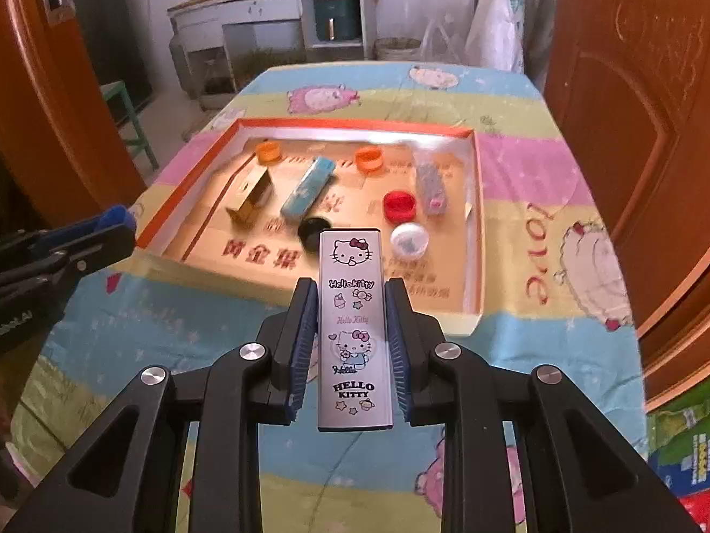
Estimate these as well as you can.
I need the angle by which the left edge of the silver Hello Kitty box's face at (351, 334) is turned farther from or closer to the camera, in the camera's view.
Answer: farther by 4 deg
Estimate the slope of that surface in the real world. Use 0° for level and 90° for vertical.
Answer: 13 deg
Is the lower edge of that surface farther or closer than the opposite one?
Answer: closer
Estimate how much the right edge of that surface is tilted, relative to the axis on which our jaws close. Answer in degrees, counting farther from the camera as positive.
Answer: -4
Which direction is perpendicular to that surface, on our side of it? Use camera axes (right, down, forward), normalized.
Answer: x=-0.06, y=-0.39, z=-0.92
